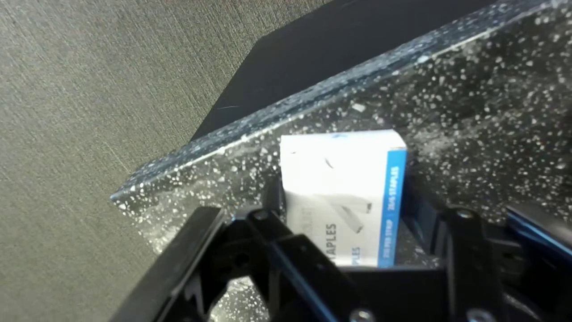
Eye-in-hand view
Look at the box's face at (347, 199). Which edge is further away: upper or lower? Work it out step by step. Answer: Normal (right, down, forward): x=-0.05, y=0.33, z=-0.94
Result: lower
